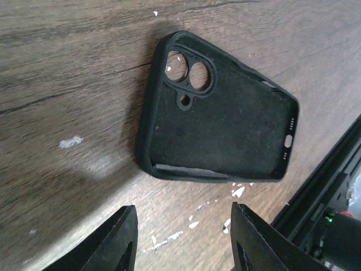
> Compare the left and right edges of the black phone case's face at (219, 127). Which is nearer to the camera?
the left edge
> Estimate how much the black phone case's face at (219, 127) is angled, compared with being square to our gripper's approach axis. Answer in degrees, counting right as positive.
40
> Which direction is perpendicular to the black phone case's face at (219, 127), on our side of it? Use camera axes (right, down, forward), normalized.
(0.62, 0.12, -0.78)
